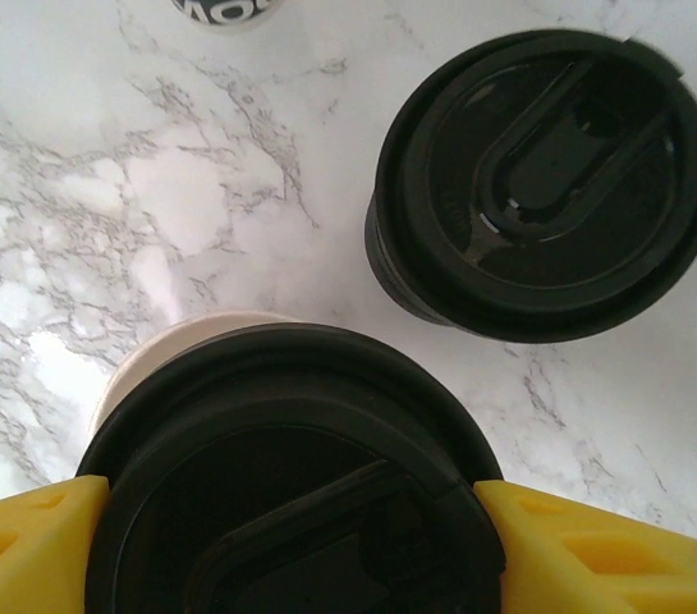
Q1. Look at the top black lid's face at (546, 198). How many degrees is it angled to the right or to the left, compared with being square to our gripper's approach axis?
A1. Left by 15°

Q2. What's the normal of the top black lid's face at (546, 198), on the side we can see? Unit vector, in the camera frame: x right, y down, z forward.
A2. [-0.12, 0.01, -0.99]

